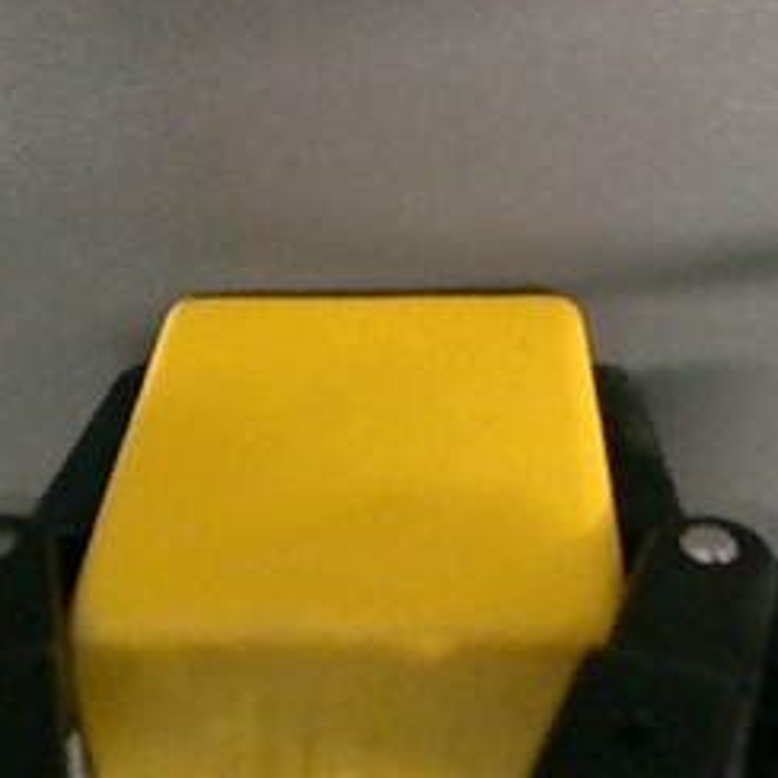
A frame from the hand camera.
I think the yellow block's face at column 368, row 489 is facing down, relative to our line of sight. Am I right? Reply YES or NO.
NO
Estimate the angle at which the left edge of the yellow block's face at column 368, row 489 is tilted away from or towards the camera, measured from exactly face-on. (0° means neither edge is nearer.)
2° away
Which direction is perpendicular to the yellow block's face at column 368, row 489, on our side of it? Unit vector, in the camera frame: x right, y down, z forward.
[-0.01, -0.74, -0.67]
